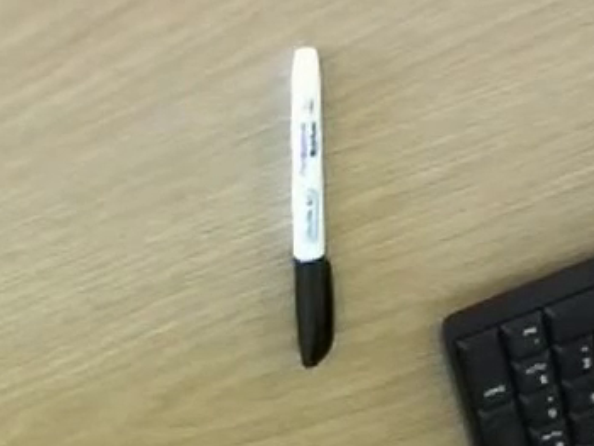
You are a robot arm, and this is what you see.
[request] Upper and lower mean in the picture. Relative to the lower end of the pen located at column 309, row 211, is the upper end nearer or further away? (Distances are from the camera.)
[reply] nearer
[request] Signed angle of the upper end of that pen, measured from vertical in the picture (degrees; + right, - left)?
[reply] -3
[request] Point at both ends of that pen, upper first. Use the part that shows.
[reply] column 301, row 47 and column 316, row 366
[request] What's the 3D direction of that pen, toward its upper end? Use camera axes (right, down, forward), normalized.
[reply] [-0.07, -0.94, -0.34]
